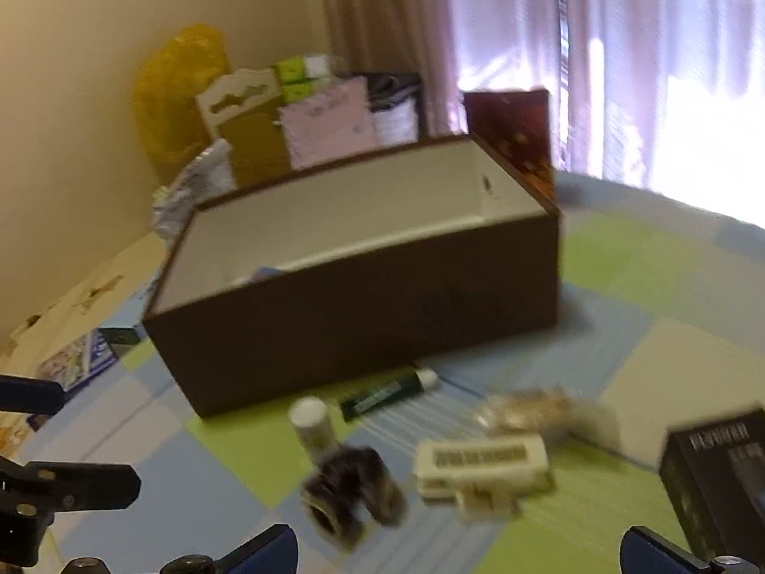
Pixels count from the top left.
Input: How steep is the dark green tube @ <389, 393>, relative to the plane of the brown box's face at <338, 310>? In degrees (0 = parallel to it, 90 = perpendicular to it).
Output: 6°
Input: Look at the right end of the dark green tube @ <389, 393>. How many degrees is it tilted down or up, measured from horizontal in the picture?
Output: 21° up
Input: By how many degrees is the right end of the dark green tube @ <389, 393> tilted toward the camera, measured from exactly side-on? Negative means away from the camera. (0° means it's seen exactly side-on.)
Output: 0
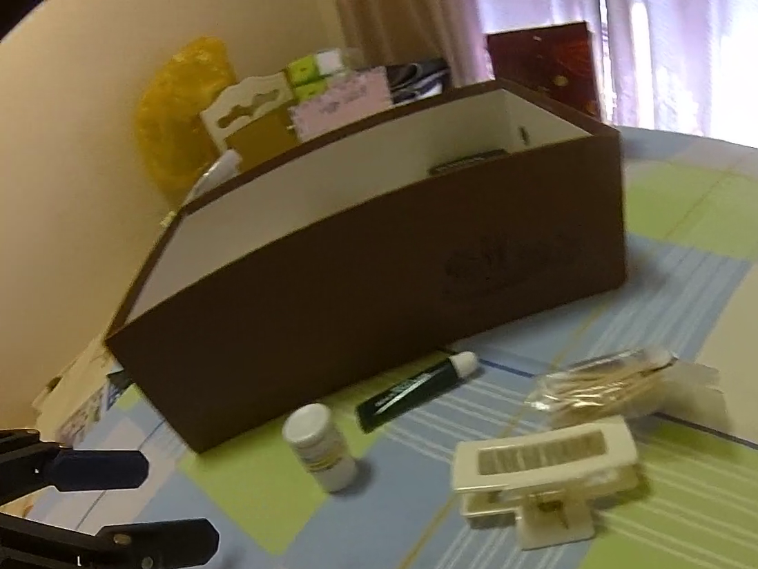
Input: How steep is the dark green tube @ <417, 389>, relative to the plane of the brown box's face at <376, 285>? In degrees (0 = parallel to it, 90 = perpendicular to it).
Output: 6°
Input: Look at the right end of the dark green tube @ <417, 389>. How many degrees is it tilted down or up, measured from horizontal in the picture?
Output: 27° up
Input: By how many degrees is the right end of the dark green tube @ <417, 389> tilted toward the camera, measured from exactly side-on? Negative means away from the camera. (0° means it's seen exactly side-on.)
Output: 1
